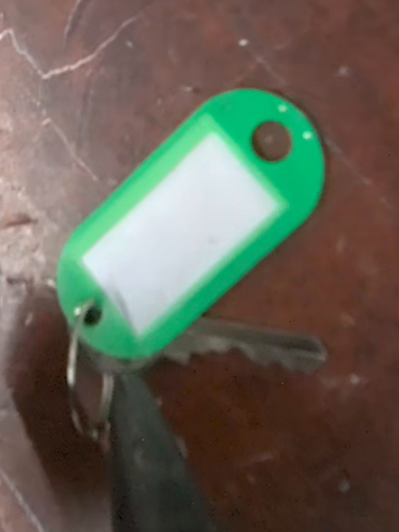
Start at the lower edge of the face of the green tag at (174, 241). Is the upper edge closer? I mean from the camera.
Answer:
Yes.
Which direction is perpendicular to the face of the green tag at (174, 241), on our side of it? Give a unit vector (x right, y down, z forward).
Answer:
(-0.01, 0.28, -0.96)
